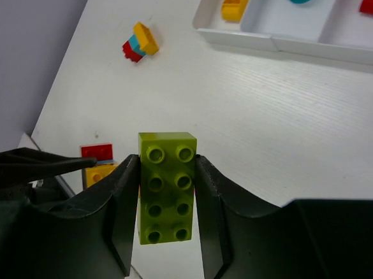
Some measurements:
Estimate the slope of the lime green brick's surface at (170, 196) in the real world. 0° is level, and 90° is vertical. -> 51°
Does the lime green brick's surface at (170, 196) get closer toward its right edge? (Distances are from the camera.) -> No
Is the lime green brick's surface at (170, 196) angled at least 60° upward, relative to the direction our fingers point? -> No
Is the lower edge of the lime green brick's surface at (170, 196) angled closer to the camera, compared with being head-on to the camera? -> No
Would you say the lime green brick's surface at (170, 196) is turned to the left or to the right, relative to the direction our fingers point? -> To the right
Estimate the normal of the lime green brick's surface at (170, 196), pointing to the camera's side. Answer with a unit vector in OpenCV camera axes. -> (0.21, 0.28, -0.94)
